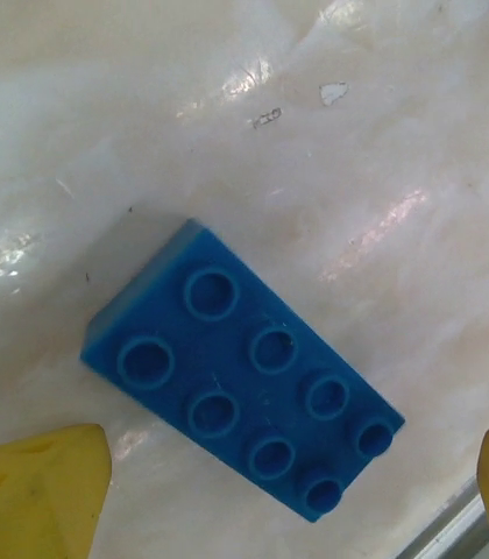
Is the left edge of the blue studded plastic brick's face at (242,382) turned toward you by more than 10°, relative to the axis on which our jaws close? Yes
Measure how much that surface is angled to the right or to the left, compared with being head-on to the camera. To the right by 18°
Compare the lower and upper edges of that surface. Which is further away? The lower edge
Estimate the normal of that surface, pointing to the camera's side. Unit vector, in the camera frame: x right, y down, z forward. (0.28, 0.22, -0.93)
